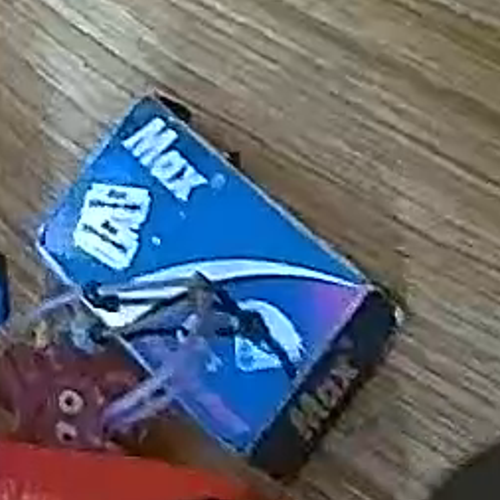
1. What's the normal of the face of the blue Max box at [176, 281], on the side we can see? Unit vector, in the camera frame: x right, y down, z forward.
(-0.49, -0.36, -0.80)
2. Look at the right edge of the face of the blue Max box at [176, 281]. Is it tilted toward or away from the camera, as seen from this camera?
Toward.
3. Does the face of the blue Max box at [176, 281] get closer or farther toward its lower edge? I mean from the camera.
Closer.
